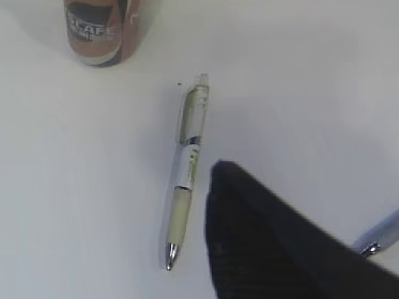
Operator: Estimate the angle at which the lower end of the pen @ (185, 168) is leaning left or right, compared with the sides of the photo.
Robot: 8° left
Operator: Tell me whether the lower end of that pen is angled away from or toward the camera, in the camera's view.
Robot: Toward
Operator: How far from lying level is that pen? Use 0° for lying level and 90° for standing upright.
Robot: 1°
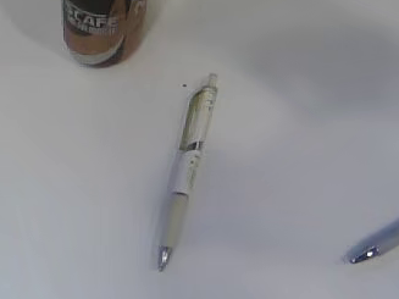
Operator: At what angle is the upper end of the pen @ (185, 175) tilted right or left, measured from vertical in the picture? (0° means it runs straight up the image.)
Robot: 14° right
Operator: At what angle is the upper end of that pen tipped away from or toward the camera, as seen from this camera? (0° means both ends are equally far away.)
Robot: 24° away
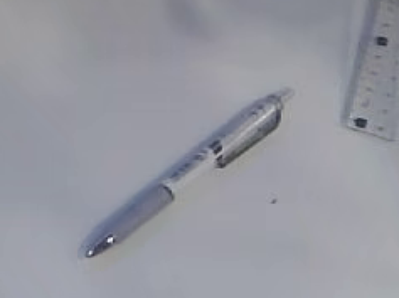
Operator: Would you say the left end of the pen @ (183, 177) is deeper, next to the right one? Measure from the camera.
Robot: No
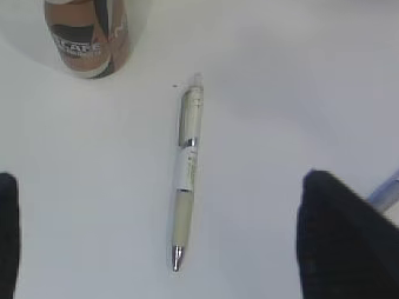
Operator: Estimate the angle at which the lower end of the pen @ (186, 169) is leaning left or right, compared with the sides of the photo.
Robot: 5° left
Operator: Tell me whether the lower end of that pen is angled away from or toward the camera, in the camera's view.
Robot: Toward
